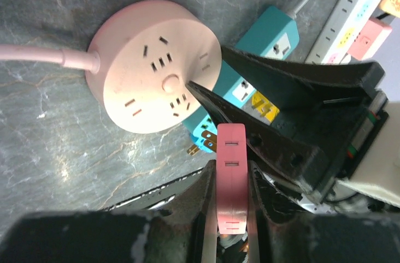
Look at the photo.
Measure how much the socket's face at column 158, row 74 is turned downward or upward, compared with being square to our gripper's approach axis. 8° down
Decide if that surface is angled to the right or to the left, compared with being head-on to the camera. Right
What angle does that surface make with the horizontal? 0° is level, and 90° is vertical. 1°
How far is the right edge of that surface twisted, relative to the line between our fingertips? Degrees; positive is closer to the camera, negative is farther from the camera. -40
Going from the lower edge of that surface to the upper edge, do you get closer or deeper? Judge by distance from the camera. Closer
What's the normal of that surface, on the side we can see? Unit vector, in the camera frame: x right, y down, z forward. [0.59, 0.65, -0.49]
